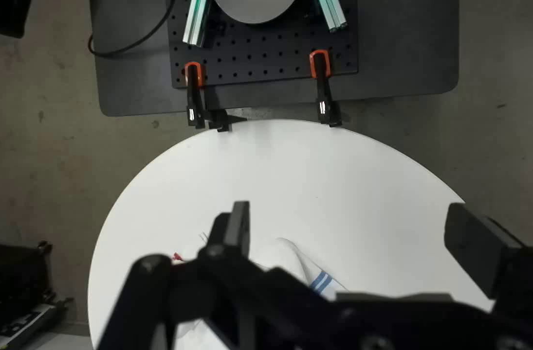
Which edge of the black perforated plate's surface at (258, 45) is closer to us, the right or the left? right
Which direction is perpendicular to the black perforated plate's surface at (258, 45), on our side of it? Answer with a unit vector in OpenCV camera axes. [-0.25, 0.10, -0.96]
